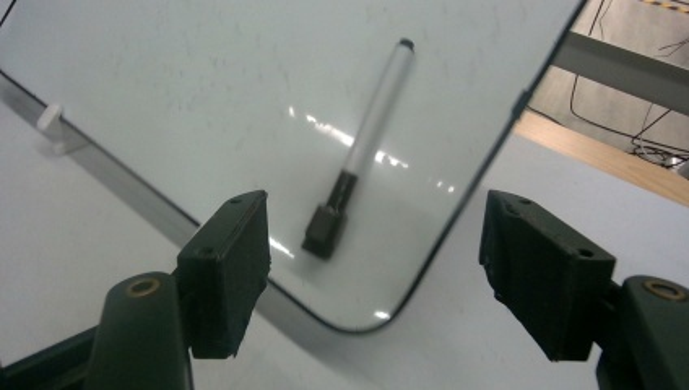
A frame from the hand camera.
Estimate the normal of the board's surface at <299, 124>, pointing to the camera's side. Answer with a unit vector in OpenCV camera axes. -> [-0.28, -0.17, -0.95]
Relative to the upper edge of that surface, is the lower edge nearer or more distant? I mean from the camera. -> nearer
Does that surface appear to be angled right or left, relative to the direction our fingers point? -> left
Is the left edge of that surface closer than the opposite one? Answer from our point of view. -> no
